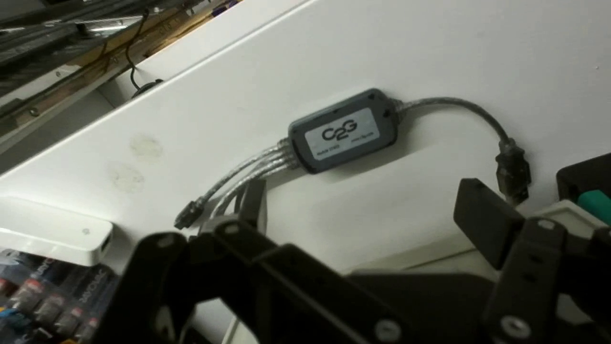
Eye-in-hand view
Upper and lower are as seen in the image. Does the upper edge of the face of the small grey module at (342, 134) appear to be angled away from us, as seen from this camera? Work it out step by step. Normal (right, down, forward): [-0.12, 0.35, -0.93]
Result: no
